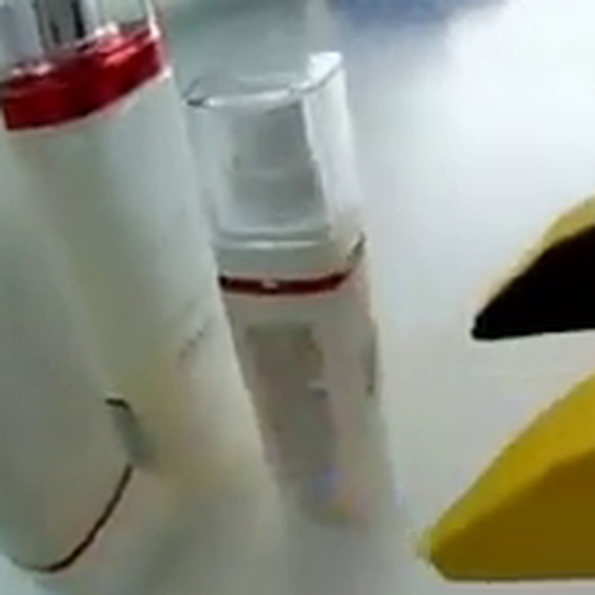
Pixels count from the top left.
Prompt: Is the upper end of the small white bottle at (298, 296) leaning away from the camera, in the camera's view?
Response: no

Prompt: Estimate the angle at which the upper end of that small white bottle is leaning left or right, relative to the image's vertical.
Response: left by 10 deg

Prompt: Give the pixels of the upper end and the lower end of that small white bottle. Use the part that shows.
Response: (259, 66) and (341, 525)

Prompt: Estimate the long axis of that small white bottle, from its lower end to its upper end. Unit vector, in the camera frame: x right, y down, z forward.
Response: (-0.16, -0.86, -0.48)

